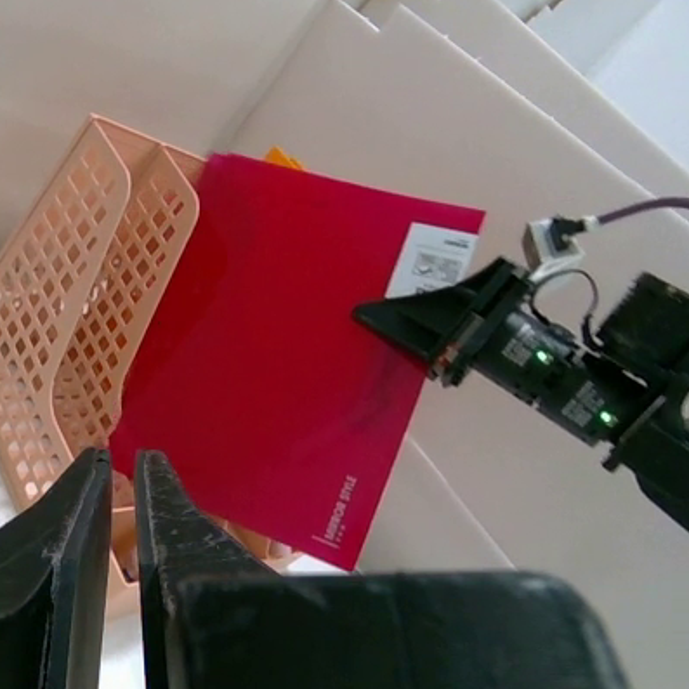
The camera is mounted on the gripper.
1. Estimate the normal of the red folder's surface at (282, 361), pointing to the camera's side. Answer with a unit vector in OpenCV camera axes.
[-0.09, -0.22, -0.97]
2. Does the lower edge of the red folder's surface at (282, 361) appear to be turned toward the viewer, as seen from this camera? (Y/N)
Y
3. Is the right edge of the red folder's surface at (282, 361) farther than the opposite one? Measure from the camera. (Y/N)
N
